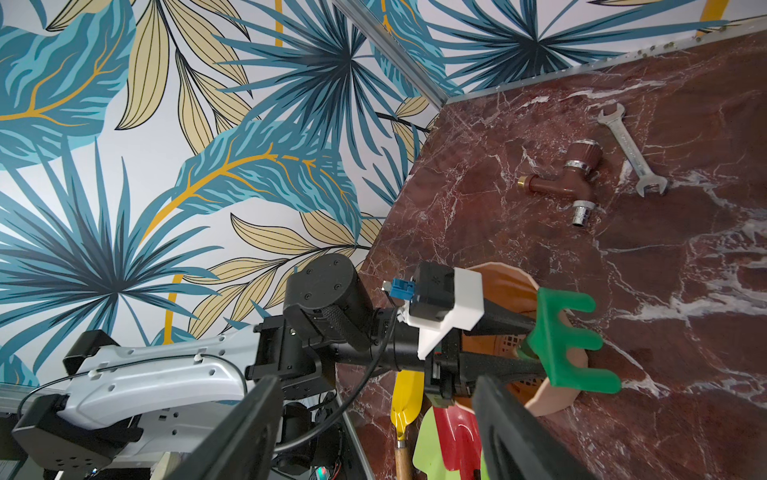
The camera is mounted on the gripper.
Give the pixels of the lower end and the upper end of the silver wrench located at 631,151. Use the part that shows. 657,196 and 606,107
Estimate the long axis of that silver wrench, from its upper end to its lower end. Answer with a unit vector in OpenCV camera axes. (-0.07, 0.85, -0.52)
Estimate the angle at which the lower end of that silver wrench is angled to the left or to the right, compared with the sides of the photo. 30° to the right.
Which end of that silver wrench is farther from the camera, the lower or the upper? The upper end.
